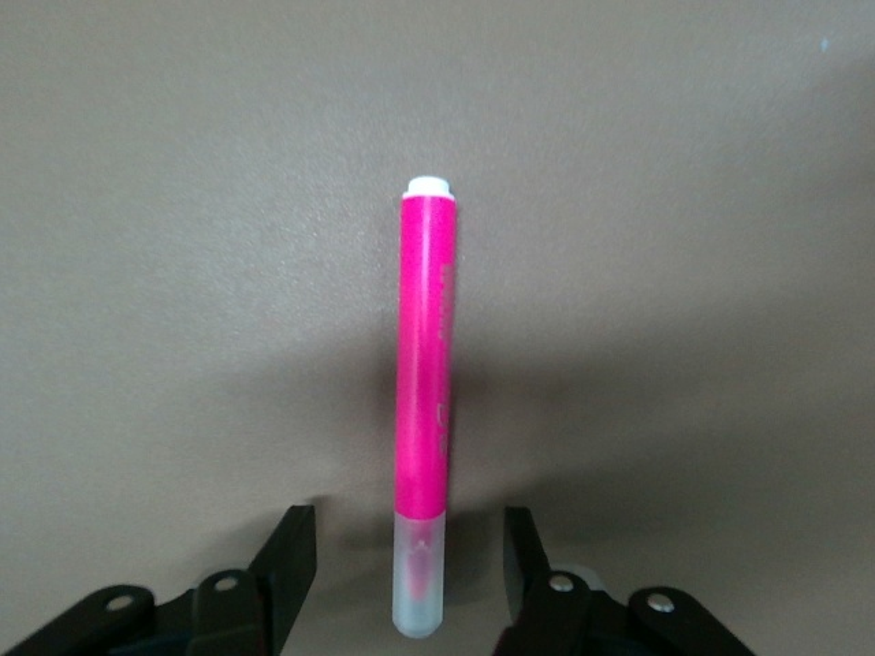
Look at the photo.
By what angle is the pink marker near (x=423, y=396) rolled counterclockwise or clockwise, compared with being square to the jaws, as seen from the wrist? 3° CW.
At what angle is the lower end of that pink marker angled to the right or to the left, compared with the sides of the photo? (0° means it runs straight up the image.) 2° left.
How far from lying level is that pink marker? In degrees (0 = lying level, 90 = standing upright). 2°.
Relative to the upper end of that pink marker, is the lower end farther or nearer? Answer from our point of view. Farther.
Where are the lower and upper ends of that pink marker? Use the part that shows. (x=416, y=637) and (x=429, y=176)
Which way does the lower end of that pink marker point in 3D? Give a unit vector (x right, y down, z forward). x=-0.03, y=1.00, z=0.09
